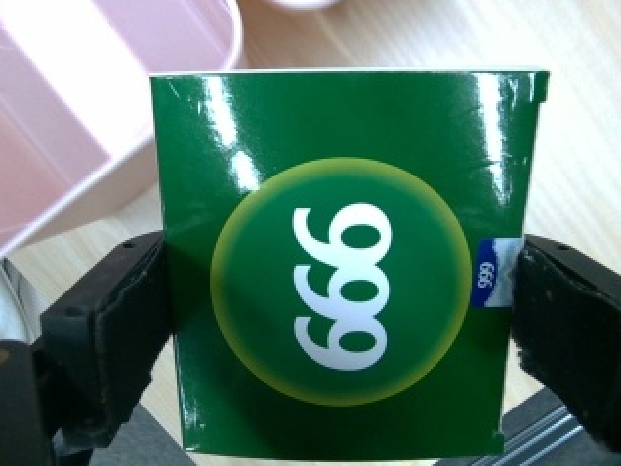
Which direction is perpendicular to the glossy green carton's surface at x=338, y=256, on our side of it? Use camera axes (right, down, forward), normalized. x=-0.02, y=0.24, z=-0.97
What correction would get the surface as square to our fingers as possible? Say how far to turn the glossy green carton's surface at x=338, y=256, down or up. Turn it 5 degrees down
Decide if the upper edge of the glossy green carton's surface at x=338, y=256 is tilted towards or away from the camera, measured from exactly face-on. Towards
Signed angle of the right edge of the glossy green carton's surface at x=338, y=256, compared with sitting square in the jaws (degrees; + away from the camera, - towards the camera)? -3
